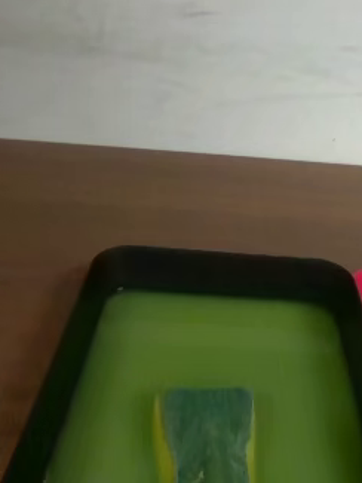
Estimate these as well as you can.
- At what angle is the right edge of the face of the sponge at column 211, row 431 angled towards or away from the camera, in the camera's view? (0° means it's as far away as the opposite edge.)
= 4 degrees away from the camera
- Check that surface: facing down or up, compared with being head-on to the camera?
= up
